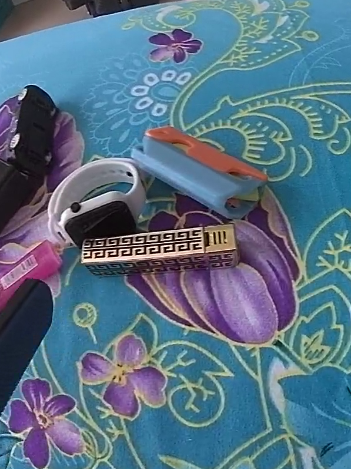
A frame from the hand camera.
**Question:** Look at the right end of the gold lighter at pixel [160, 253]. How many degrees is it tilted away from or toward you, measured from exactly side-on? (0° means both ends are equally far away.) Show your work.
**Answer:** Ends: right [238, 246]; left [81, 257]
Axis, left to right (right, down, forward): [0.98, -0.09, -0.15]
Result: Toward by 12°.

